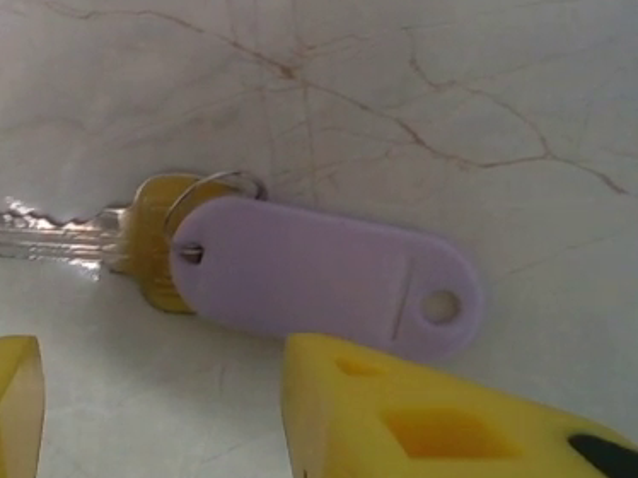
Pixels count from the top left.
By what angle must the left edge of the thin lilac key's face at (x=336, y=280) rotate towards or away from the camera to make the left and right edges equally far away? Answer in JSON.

{"turn": "away", "degrees": 4}

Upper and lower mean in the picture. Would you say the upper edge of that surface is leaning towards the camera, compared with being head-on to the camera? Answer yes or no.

Yes.

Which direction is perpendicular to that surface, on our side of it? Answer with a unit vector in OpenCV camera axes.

x=0.05, y=0.27, z=-0.96

